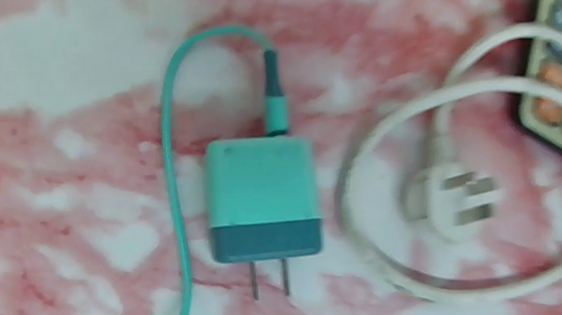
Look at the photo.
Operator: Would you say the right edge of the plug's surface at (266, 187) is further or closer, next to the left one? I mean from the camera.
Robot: further
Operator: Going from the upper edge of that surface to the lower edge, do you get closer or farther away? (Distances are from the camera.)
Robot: closer
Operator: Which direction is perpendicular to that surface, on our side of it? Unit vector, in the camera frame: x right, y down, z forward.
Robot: [0.21, -0.23, -0.95]
